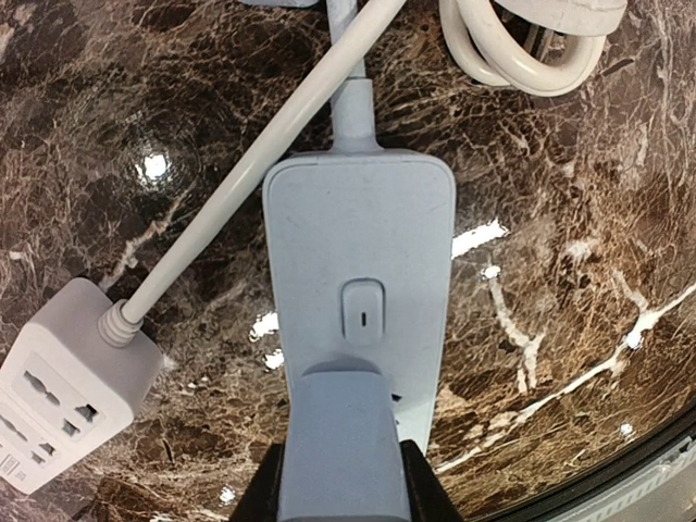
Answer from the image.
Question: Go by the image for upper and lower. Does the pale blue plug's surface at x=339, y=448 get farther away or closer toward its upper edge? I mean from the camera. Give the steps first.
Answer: Normal (right, down, forward): x=0.00, y=-0.91, z=-0.41
Result: Farther away

